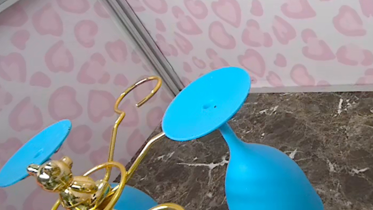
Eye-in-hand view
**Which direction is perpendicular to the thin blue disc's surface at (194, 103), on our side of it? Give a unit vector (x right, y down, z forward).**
x=-0.52, y=-0.71, z=-0.48

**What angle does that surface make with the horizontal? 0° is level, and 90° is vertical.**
1°.

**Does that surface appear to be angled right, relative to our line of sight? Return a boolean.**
False

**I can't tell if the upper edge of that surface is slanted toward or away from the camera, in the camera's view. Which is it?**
Away from the camera.

